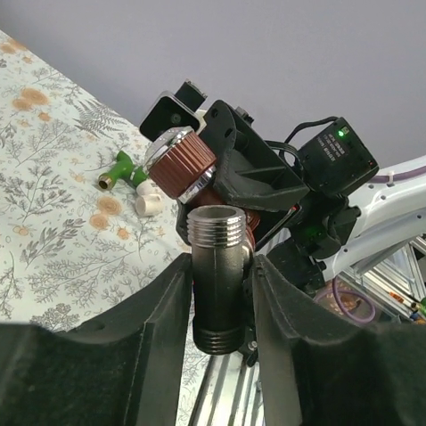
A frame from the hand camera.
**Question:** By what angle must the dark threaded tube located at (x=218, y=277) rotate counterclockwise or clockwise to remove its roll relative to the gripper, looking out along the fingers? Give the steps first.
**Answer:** Ends: upper (x=217, y=205); lower (x=218, y=354)
Axis, lower to upper (right, down, forward): (0.00, -0.99, -0.14)
Fingers: (0.03, -0.76, 0.65)
Result: 0°.

